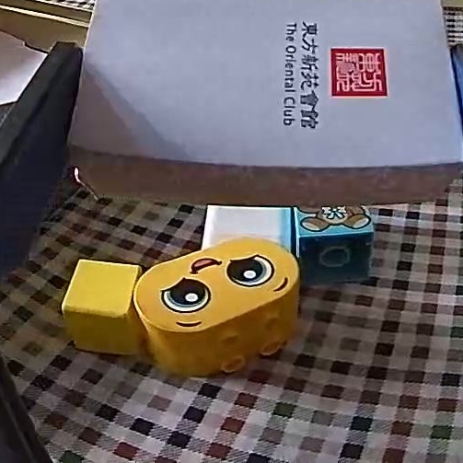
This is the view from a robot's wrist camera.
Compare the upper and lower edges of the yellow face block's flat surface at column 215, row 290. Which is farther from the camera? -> upper
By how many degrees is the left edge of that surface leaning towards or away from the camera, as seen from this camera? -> 5 degrees away
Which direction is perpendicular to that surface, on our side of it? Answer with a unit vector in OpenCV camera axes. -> (-0.06, -0.73, -0.69)
